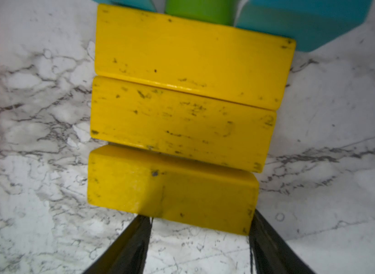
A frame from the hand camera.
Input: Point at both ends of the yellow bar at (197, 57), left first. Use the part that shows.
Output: (92, 35) and (289, 77)
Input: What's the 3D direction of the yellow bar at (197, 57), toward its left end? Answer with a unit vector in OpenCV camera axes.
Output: (-0.97, -0.21, 0.09)
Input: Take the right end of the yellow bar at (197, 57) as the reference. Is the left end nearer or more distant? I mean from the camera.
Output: More distant
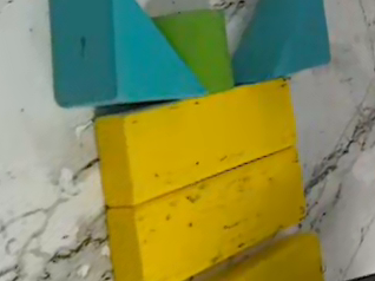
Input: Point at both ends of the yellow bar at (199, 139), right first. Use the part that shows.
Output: (293, 108) and (98, 173)
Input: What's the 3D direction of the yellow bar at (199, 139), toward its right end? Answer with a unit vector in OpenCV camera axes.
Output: (0.70, -0.20, 0.69)
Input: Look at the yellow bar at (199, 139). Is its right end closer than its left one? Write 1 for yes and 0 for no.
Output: 0
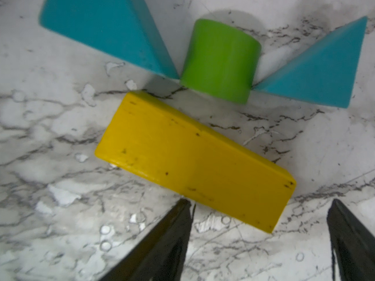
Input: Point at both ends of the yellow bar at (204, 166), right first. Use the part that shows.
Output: (287, 210) and (110, 116)
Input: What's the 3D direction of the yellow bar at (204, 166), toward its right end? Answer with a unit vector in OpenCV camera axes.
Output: (0.87, 0.49, -0.01)
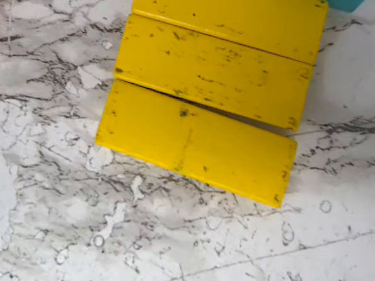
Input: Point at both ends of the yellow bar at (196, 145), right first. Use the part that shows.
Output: (288, 179) and (102, 110)
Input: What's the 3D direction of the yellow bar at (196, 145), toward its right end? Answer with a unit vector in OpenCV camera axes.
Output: (0.94, 0.33, -0.12)
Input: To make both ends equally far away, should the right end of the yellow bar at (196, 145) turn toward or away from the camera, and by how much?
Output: Turn it away from the camera by 6°
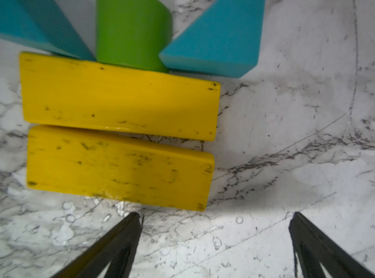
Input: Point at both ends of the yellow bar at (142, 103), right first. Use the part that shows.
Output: (217, 114) and (20, 86)
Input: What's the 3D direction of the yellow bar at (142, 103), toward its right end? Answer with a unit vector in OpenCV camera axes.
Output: (0.99, 0.11, -0.04)
